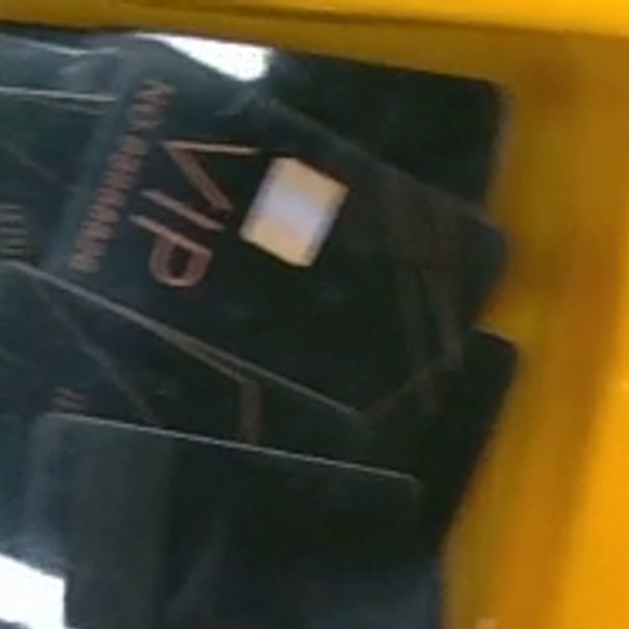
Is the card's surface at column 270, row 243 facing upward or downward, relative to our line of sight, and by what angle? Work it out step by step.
Normal (right, down, forward): (-0.08, 0.04, -1.00)
Result: 0°.
